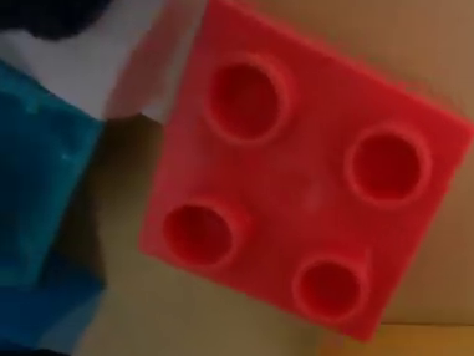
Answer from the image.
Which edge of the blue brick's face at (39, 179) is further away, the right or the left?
The left edge.
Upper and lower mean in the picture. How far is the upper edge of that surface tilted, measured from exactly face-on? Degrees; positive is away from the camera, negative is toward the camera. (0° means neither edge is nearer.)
-25
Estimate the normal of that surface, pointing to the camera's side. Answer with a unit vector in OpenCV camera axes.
x=-0.12, y=0.37, z=-0.92
